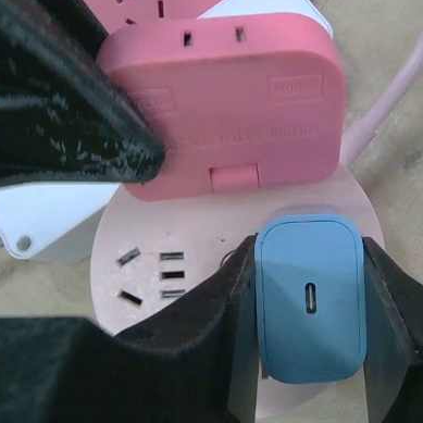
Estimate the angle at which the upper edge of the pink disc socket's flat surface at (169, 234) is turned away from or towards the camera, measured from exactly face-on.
4° towards
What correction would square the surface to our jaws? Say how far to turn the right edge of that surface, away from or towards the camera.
turn it 4° towards the camera
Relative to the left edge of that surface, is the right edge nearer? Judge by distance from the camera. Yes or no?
yes
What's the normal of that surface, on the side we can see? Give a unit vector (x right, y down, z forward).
x=-0.15, y=0.03, z=-0.99
